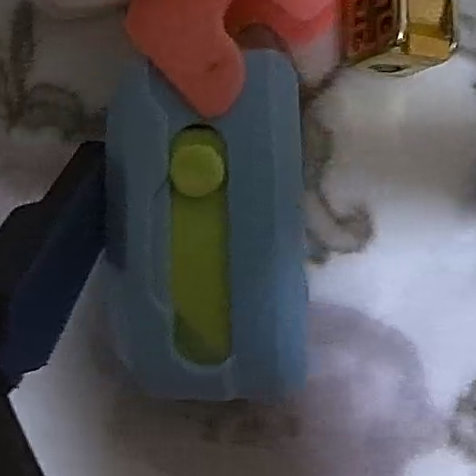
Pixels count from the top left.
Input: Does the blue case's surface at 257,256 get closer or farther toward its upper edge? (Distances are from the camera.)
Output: closer
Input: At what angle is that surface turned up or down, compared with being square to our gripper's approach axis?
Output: 33 deg up
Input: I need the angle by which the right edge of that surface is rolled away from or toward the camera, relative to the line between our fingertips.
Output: 7 deg toward
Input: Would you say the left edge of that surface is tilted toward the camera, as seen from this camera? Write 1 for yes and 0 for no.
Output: 0
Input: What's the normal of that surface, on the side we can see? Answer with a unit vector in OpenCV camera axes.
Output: [-0.23, 0.11, -0.97]
